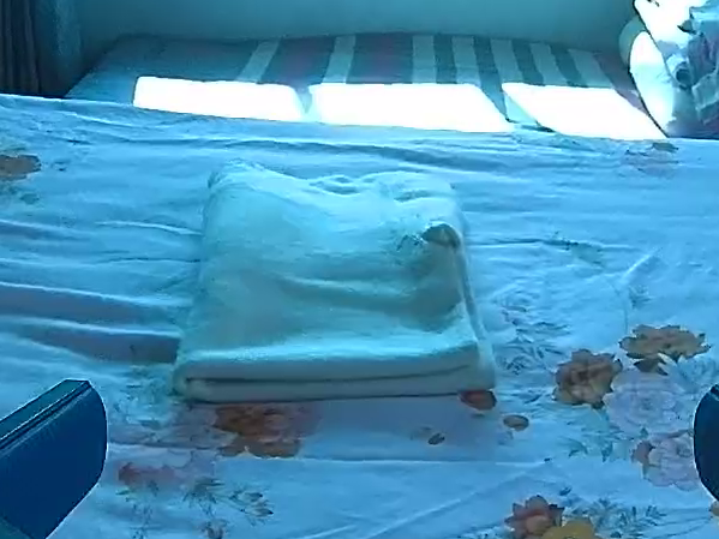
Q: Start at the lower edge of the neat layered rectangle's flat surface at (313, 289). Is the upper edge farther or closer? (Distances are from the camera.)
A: farther
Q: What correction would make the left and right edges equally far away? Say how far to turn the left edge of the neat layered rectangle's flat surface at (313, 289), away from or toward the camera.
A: turn it away from the camera by 4°
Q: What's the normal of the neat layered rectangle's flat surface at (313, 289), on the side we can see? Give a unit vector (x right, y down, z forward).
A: [0.07, -0.78, -0.62]
